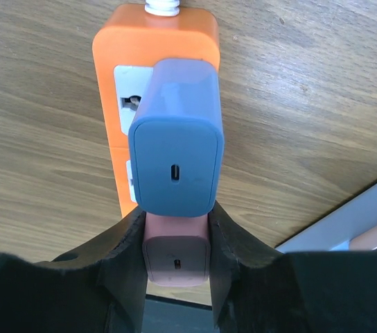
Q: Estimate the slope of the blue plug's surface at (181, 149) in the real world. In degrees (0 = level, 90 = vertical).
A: 4°.
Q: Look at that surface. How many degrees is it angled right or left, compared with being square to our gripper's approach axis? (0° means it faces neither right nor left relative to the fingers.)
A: Left by 2°.
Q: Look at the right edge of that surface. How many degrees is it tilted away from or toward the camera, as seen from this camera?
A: Toward by 4°.
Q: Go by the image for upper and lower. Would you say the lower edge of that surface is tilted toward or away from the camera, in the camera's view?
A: Away.
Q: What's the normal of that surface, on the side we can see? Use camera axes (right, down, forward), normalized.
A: x=-0.03, y=0.63, z=-0.78
